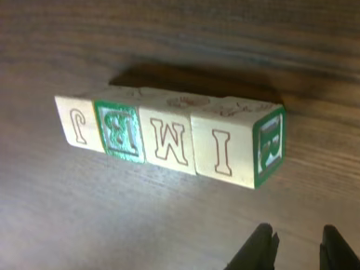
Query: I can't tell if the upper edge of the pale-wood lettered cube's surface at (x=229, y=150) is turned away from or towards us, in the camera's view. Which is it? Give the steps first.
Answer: Normal (right, down, forward): [-0.67, 0.32, -0.67]
Result: Towards.
